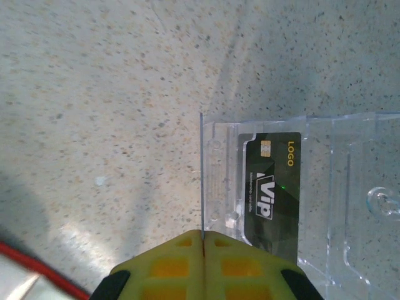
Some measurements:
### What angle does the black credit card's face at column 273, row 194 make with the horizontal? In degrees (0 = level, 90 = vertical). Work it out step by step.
Normal (right, down, forward): [-0.84, 0.01, -0.55]
Up: [0.06, 0.03, -1.00]
Result: 60°

